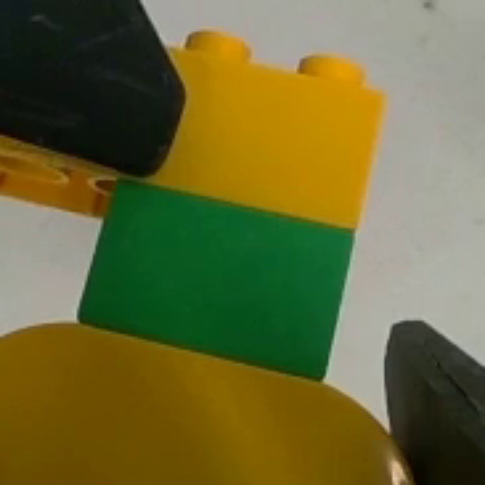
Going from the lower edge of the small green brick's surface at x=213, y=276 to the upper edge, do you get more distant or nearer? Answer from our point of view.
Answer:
more distant
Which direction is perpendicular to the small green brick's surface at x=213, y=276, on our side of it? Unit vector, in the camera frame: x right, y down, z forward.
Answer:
x=0.03, y=-0.19, z=-0.98
